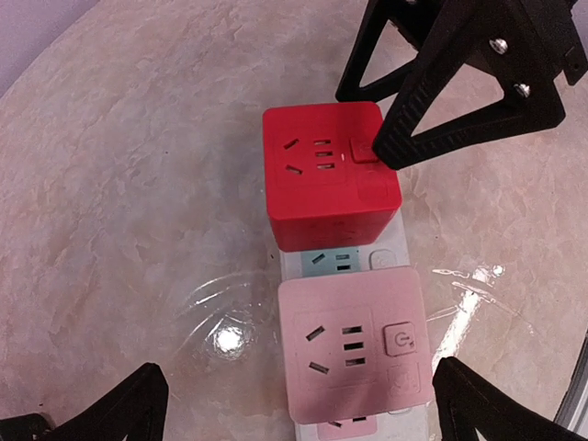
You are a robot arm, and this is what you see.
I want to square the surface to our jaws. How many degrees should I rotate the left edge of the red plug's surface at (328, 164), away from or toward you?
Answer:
Turn it toward me by 1°
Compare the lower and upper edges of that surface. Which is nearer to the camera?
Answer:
Lower
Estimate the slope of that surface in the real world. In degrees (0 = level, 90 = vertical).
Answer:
2°
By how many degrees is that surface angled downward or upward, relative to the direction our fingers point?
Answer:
Up by 45°
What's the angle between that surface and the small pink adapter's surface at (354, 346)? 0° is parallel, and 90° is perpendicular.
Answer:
1°
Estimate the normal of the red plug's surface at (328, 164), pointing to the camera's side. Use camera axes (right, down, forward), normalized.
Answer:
[-0.04, -0.33, -0.94]
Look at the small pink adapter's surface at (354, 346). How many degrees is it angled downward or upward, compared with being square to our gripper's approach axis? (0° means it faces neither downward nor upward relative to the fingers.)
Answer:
Up by 45°
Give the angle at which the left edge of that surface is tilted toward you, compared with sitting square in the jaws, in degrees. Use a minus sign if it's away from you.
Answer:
0
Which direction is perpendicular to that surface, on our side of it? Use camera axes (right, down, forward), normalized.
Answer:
[-0.02, -0.33, -0.94]
